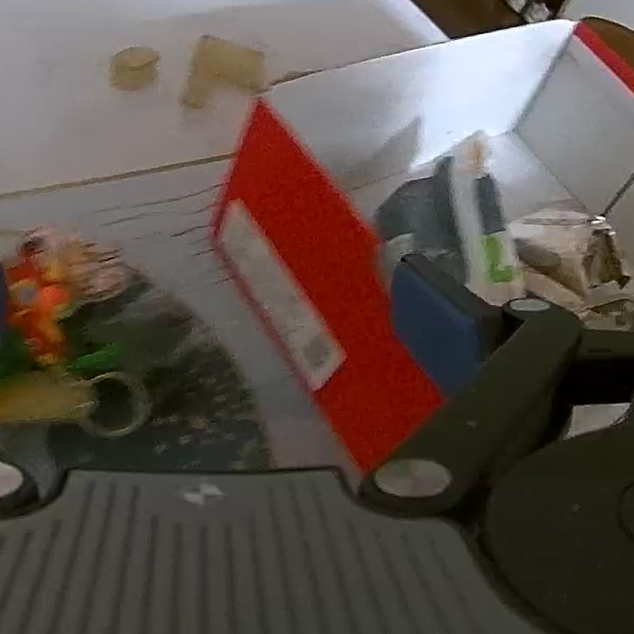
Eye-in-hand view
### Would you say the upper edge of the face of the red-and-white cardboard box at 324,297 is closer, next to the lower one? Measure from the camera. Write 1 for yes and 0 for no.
1

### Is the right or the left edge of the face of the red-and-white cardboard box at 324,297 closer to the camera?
Right

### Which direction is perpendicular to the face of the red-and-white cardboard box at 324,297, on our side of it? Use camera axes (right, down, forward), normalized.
x=-0.77, y=0.34, z=-0.54

